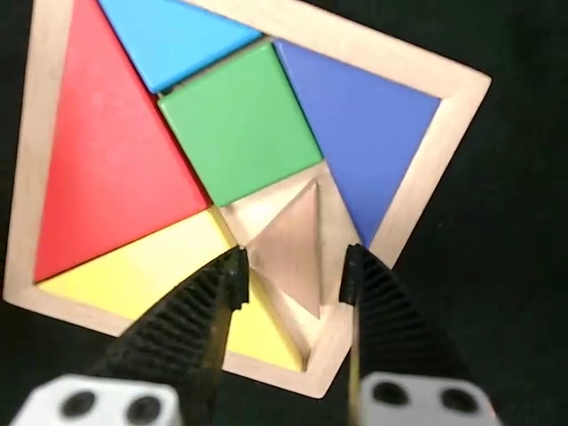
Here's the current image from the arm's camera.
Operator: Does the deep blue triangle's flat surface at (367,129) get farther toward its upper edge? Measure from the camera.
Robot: No.
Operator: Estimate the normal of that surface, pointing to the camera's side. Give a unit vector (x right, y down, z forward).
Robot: x=-0.02, y=0.36, z=-0.93
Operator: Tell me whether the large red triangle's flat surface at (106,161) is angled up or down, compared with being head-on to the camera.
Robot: Down.
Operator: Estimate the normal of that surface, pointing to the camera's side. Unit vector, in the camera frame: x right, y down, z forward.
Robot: x=-0.05, y=0.36, z=-0.93
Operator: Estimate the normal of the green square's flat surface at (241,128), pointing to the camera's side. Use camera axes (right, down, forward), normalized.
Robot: x=-0.03, y=0.35, z=-0.94
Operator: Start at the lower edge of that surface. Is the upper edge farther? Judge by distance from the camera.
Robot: No.
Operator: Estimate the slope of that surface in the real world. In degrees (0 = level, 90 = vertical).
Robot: 2°.
